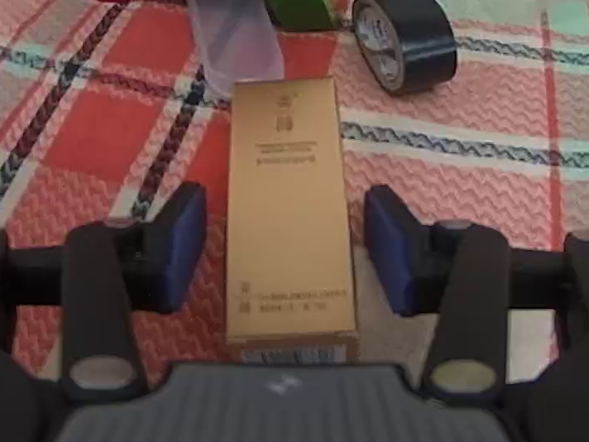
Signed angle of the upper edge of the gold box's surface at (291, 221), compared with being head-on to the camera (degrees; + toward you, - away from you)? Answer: -32
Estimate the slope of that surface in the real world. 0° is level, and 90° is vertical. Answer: 3°
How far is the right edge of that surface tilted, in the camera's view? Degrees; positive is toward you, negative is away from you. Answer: 6
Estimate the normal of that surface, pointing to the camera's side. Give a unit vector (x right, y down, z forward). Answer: x=-0.08, y=-0.53, z=-0.85
